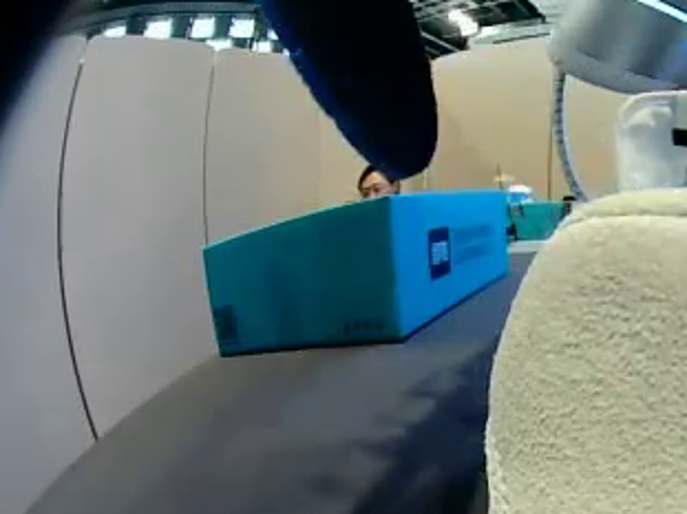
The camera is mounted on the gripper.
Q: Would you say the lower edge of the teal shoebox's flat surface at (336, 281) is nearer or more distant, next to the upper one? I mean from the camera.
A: more distant
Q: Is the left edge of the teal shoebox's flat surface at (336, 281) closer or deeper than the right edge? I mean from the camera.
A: deeper
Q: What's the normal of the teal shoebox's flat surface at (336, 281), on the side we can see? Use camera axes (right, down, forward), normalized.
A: x=-0.57, y=0.19, z=-0.80
